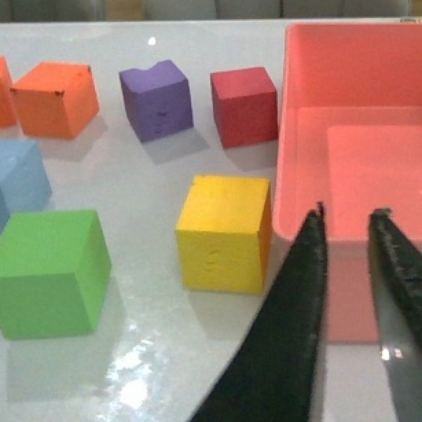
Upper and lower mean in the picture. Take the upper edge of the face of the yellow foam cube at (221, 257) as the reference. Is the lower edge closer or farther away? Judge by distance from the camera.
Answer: farther away
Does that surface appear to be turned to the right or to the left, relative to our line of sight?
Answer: to the left
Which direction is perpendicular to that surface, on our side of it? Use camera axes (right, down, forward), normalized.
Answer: x=-0.24, y=0.67, z=-0.70
